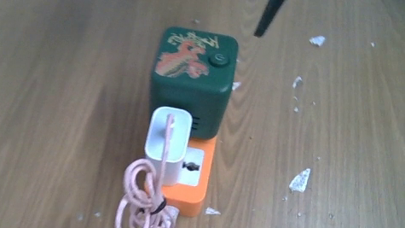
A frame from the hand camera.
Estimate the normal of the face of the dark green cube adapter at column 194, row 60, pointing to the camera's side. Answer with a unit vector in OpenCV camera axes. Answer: [0.16, -0.62, -0.77]
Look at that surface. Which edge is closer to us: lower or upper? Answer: lower
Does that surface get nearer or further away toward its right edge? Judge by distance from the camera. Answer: further away
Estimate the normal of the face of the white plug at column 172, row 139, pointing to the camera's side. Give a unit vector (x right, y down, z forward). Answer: [0.12, -0.56, -0.82]
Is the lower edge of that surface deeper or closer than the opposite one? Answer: closer
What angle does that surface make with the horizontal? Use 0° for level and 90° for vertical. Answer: 3 degrees
